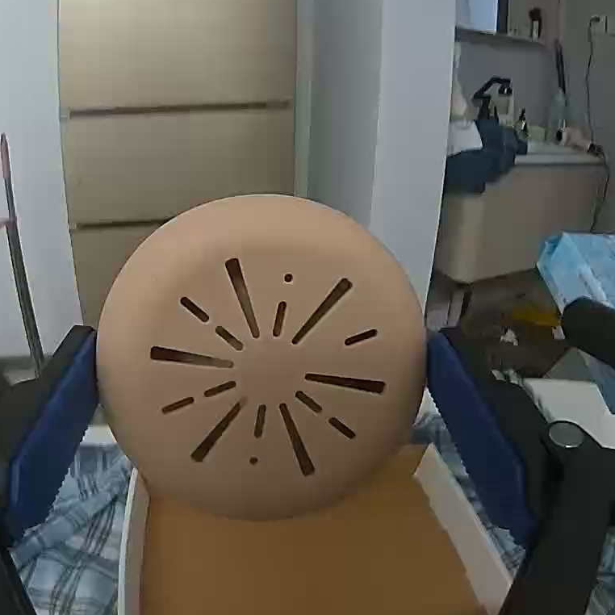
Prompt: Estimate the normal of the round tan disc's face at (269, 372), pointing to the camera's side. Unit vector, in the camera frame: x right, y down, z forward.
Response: (0.15, 0.11, -0.98)

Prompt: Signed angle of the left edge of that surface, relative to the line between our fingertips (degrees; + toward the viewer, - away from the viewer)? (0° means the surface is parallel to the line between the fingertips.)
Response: 3

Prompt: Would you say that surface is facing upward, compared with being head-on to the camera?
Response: No

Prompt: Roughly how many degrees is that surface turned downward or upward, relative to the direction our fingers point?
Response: Up by 22°

